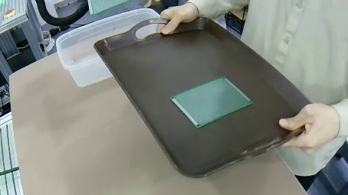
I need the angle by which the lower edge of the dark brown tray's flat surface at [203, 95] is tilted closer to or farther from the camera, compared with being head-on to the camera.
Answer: 48° closer
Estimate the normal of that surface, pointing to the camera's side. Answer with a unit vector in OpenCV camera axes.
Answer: x=0.00, y=-0.73, z=-0.68
